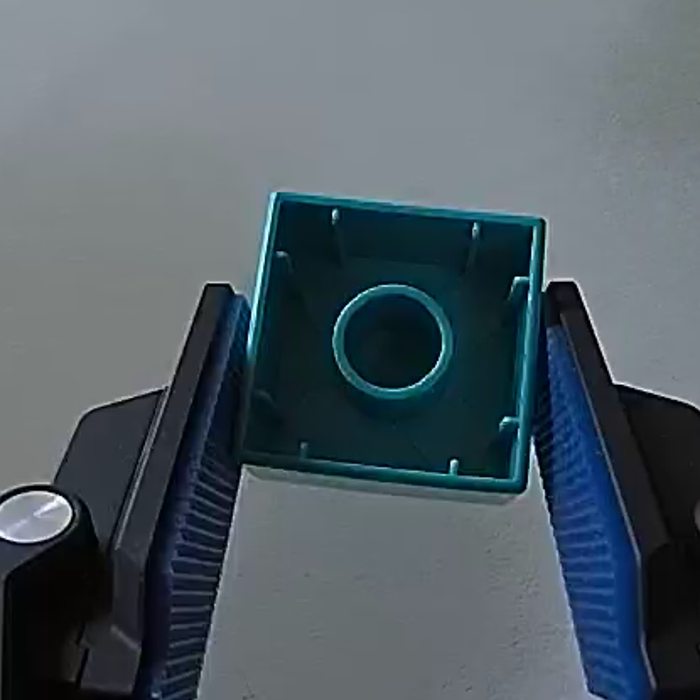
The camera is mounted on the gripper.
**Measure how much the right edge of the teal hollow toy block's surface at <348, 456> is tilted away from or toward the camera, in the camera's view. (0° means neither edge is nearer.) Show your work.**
Normal (right, down, forward): (-0.01, -0.13, -0.99)
Result: 0°

